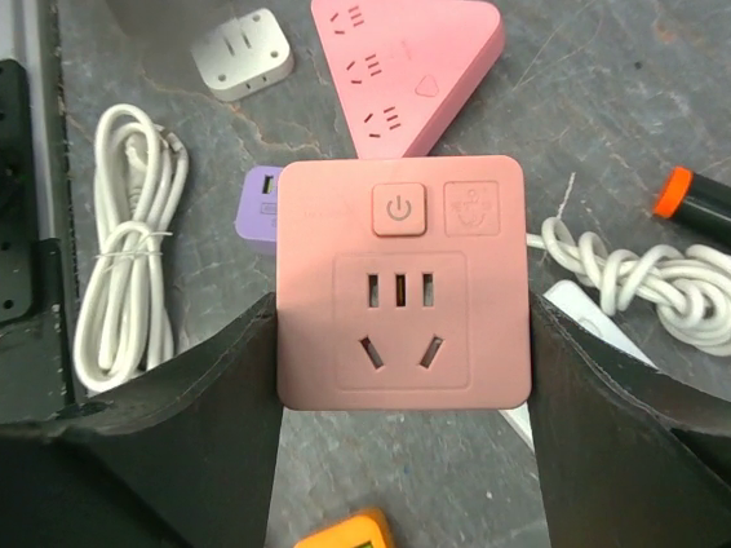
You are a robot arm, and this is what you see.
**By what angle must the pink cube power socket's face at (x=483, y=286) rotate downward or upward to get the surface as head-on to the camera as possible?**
0 degrees

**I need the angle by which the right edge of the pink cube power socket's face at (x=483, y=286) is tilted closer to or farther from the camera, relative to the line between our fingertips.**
2 degrees closer to the camera

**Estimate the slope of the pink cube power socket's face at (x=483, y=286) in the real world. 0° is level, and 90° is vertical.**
13 degrees

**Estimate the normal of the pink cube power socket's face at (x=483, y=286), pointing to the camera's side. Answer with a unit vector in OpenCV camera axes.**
[-0.13, -0.03, -0.99]

